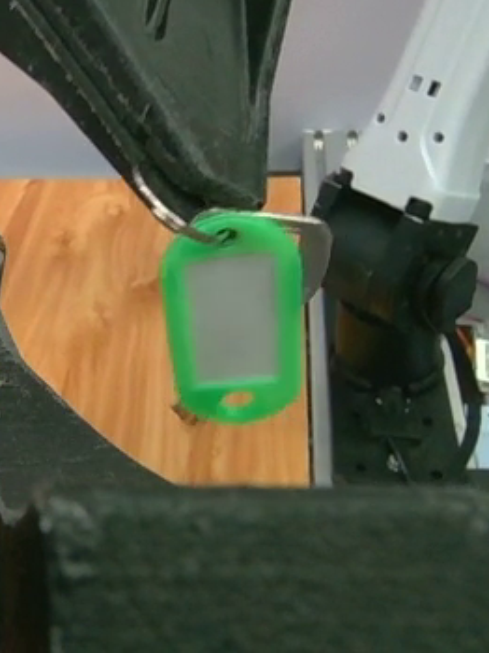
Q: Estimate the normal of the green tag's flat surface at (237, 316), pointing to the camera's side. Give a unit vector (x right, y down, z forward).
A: x=-0.02, y=0.45, z=-0.89
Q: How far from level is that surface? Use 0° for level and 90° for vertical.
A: 73 degrees.
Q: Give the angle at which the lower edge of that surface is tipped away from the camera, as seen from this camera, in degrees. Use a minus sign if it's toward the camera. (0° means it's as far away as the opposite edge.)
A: 26
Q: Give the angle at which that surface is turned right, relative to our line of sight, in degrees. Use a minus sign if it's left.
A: -2
